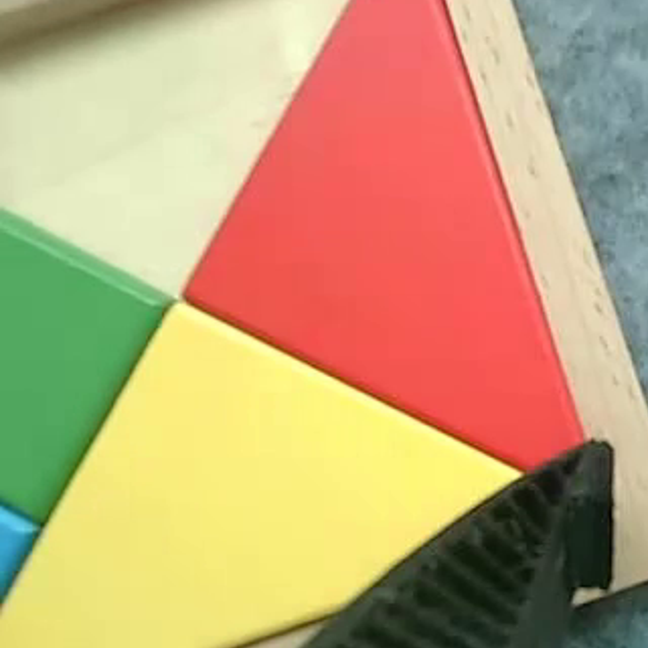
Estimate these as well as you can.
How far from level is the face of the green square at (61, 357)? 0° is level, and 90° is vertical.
1 degree

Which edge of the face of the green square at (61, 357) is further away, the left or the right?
Left

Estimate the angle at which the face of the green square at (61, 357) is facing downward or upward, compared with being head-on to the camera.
7 degrees up

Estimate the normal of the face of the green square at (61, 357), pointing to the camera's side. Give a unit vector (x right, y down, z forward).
[-0.36, -0.13, -0.93]

